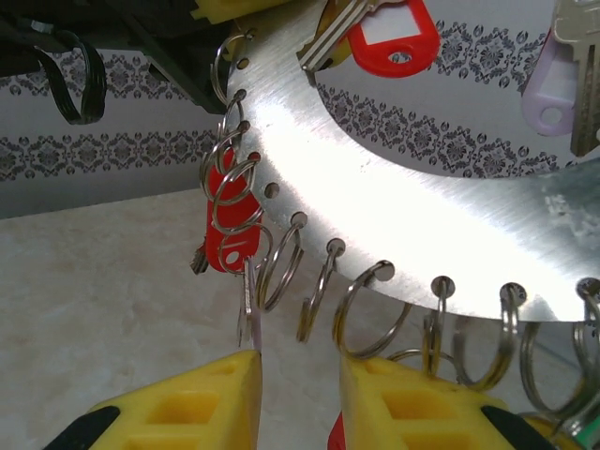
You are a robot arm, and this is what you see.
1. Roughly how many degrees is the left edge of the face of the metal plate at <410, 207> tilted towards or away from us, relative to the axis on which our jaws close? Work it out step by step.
Normal (right, down, forward): x=-0.39, y=-0.29, z=-0.88
Line between the fingertips: x=1.00, y=0.00, z=0.00
Result: 23° away from us.
